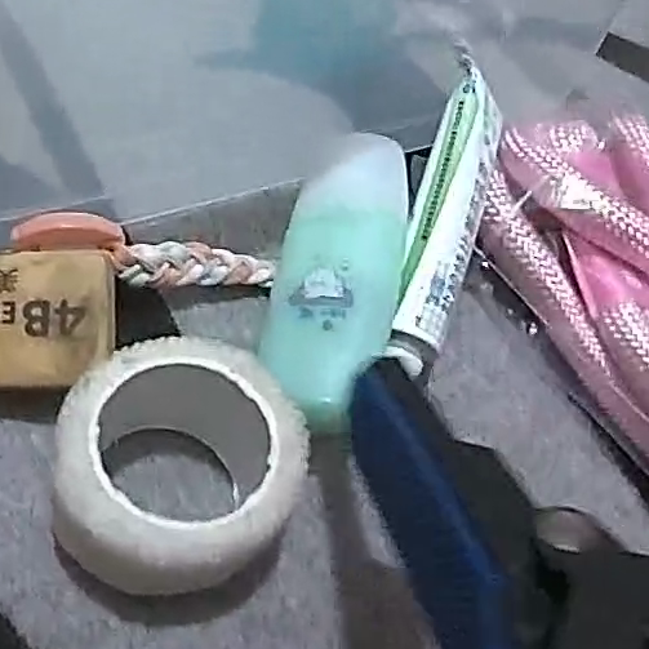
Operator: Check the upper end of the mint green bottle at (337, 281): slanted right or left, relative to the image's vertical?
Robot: Right.
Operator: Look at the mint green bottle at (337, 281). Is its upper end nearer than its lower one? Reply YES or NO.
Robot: NO
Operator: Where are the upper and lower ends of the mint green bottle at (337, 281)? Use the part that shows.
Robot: (374, 134) and (295, 425)
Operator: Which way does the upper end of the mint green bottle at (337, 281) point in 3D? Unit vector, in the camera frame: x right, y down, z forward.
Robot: [0.23, -0.81, 0.54]
